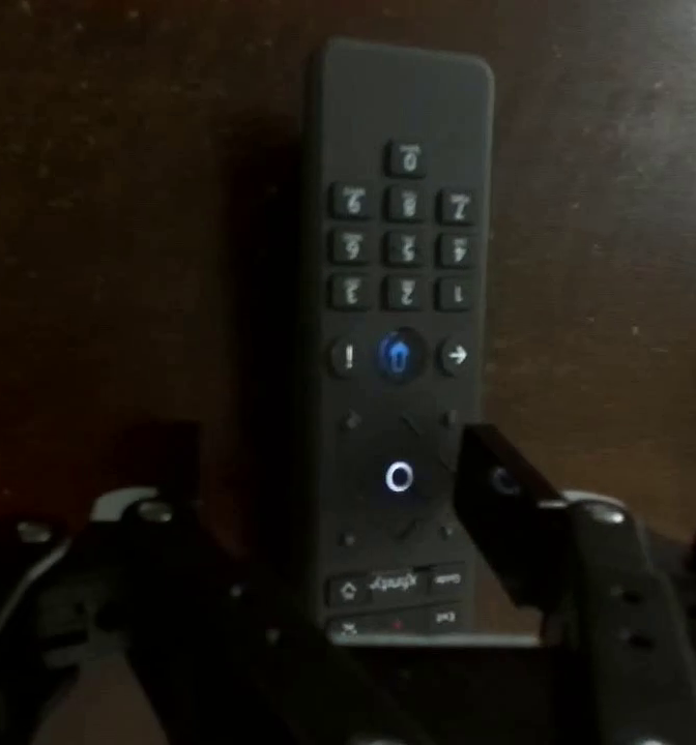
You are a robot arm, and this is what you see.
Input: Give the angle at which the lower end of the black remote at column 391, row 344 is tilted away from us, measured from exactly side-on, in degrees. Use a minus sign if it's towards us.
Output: 0
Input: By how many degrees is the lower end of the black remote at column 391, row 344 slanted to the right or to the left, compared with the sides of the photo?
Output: 2° to the left.
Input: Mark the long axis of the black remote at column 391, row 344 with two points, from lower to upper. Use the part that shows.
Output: column 383, row 643 and column 400, row 32
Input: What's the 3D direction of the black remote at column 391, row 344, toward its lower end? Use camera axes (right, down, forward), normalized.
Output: x=-0.02, y=1.00, z=0.04
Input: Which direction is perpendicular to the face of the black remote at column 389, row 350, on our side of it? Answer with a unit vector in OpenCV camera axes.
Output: x=0.50, y=0.04, z=-0.86
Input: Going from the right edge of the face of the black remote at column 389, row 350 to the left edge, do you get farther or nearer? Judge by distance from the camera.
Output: Nearer.
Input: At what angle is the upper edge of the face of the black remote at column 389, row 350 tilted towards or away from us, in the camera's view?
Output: 1° towards us.
